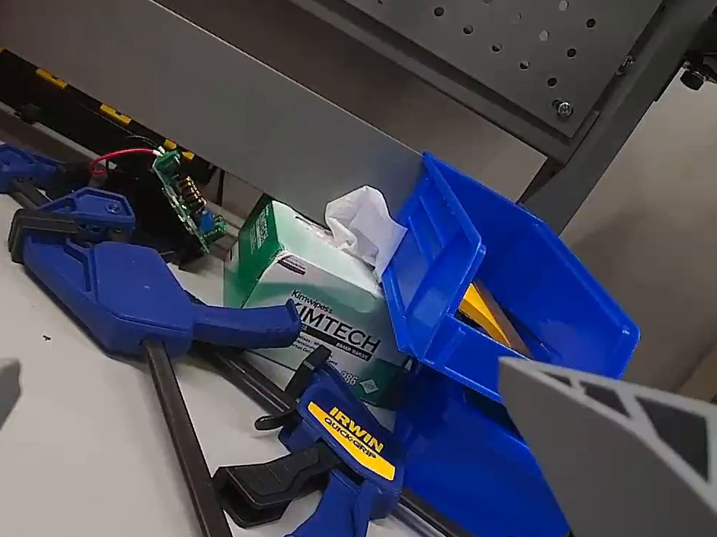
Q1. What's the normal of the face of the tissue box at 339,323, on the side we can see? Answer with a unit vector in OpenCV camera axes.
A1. (0.23, 0.34, -0.91)

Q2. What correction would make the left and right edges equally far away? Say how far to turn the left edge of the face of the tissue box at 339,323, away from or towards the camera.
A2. Turn it away from the camera by 13°

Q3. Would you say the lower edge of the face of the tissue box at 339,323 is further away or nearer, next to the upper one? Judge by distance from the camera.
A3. Further away

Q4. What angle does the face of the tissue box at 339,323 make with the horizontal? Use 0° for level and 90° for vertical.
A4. 83°

